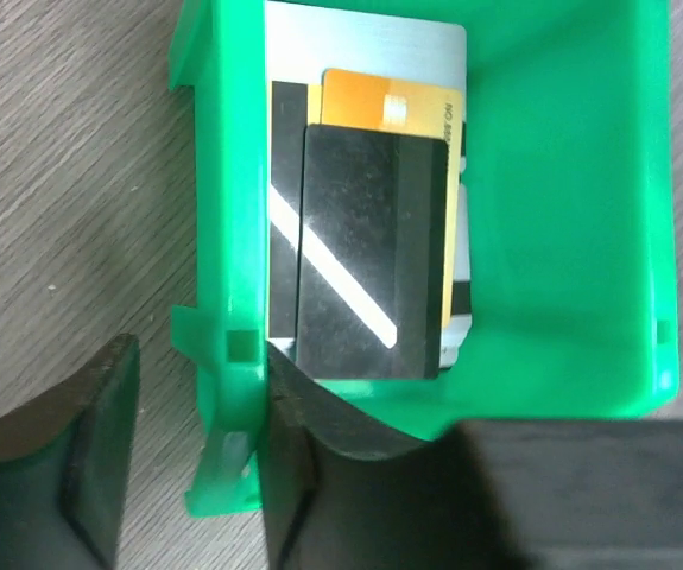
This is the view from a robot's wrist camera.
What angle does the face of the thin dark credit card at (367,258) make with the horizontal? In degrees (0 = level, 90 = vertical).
2 degrees
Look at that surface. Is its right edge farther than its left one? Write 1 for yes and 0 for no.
1
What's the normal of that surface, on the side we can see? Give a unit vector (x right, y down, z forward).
x=0.45, y=0.02, z=-0.89
